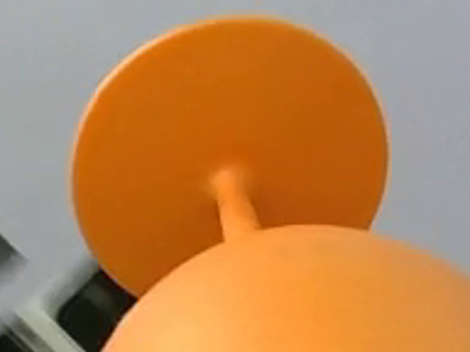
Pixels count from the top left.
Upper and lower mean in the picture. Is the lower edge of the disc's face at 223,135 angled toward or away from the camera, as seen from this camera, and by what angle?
Away from the camera by 4°.
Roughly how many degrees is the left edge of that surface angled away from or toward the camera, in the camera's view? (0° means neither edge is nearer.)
Away from the camera by 3°.
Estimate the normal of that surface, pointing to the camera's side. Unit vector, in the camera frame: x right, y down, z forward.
[-0.05, 0.10, -0.99]
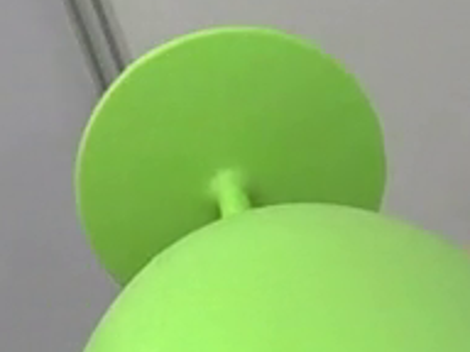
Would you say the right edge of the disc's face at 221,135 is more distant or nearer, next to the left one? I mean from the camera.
More distant.
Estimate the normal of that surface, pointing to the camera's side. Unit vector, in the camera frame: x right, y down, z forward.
[0.15, 0.14, -0.98]
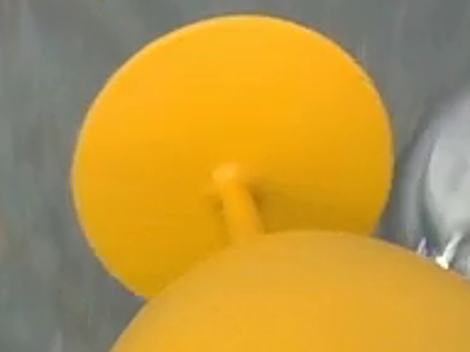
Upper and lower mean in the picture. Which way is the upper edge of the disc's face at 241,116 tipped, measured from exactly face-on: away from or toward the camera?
Toward the camera.
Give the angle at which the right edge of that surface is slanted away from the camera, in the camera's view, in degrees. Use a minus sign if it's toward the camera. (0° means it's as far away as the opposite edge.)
7
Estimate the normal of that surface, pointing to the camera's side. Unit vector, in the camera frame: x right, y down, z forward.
[0.12, 0.30, -0.95]
